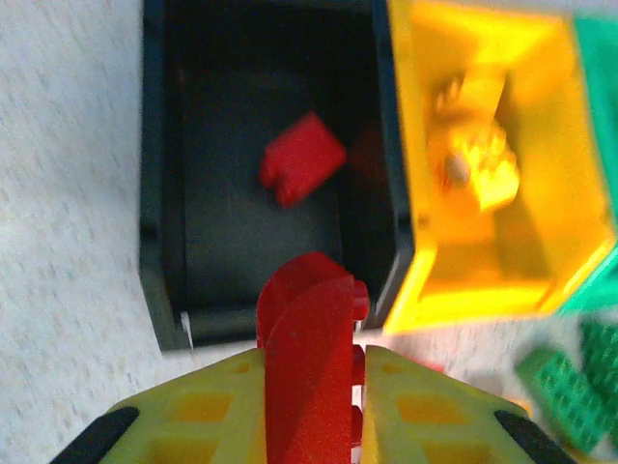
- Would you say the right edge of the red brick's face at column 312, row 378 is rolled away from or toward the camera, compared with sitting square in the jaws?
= Away.
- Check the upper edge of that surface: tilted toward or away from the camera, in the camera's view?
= Toward.
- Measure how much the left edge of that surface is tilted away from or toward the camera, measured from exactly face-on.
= 16 degrees toward.
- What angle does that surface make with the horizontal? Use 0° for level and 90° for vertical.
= 15 degrees.
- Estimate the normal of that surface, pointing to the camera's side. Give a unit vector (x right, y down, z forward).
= [0.24, 0.11, -0.97]
